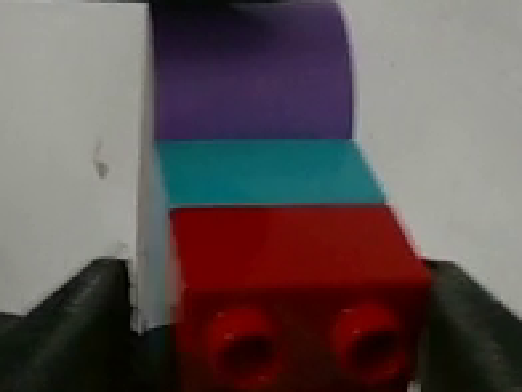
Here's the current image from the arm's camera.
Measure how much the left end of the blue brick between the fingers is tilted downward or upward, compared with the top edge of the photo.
1° down
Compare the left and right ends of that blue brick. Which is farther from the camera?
right
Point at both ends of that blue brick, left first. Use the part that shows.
(158, 175) and (382, 171)
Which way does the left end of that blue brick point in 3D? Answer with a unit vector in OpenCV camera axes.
[-0.98, 0.02, -0.18]
